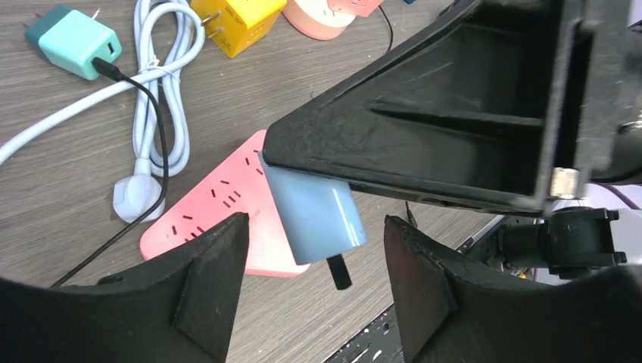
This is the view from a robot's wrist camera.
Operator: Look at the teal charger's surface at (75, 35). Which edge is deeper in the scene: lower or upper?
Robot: the upper edge
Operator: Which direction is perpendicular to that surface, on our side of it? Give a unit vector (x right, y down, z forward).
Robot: x=0.34, y=-0.29, z=-0.89
